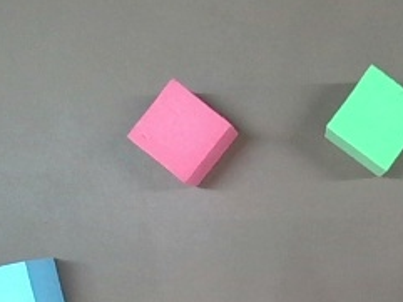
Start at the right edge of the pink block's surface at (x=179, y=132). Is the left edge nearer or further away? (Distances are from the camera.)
further away
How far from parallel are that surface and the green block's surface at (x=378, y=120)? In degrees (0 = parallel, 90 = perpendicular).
2°
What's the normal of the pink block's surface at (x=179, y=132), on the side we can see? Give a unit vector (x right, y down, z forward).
x=-0.15, y=-0.12, z=-0.98
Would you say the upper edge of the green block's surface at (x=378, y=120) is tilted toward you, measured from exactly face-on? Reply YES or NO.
NO
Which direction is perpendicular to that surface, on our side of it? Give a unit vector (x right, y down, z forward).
x=-0.13, y=-0.10, z=-0.99
